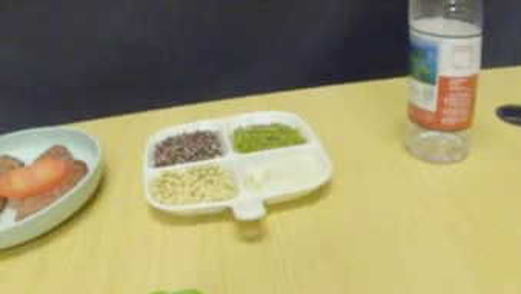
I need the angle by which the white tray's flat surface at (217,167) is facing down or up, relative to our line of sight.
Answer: Up by 60°
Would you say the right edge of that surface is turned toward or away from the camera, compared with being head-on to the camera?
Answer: Toward
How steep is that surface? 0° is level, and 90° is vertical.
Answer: 1°
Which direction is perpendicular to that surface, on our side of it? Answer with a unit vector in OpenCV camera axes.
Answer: (-0.09, -0.88, -0.46)
